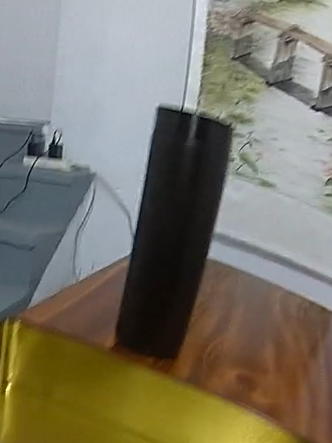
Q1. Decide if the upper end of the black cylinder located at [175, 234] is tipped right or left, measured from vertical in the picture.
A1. right

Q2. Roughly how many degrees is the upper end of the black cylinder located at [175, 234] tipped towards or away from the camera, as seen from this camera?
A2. towards by 9°

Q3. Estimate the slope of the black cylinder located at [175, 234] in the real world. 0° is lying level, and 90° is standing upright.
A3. 89°

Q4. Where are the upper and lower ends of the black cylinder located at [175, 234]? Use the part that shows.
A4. [199, 113] and [144, 355]

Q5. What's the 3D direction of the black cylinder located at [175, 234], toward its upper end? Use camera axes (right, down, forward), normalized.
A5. x=0.24, y=-0.96, z=-0.12

